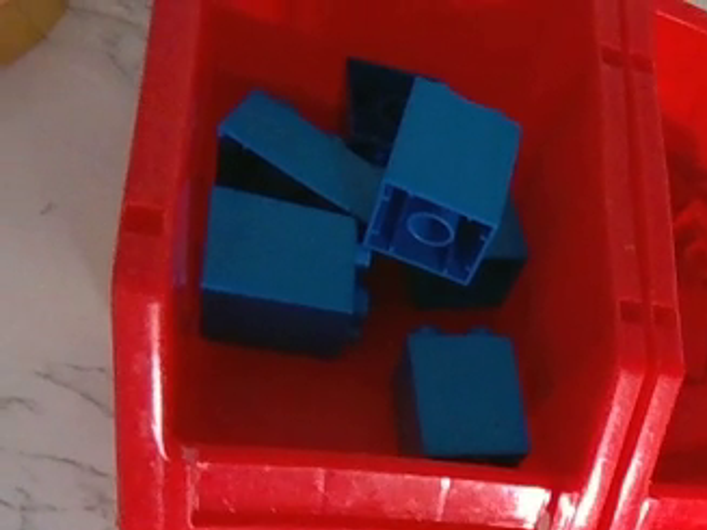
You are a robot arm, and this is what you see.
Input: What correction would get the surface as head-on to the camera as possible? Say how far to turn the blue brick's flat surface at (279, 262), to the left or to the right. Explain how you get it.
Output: Normal (right, down, forward): x=0.17, y=-0.51, z=-0.84
Result: Turn it 7 deg to the left.
